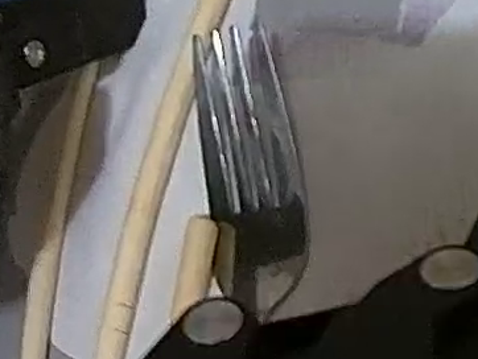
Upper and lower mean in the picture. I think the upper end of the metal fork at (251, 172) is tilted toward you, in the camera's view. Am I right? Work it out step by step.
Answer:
Ends: upper (239, 25); lower (273, 317)
Axis, lower to upper (right, down, forward): x=-0.07, y=-0.92, z=0.39
Result: No
